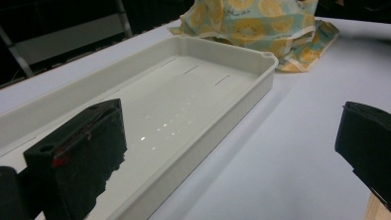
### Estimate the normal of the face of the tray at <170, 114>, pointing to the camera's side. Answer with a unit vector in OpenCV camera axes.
x=-0.13, y=-0.76, z=-0.64

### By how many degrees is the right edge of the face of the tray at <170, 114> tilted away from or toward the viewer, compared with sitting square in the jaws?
toward by 5°

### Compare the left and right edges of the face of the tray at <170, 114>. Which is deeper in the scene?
left

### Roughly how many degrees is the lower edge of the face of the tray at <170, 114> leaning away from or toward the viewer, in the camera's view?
toward by 50°

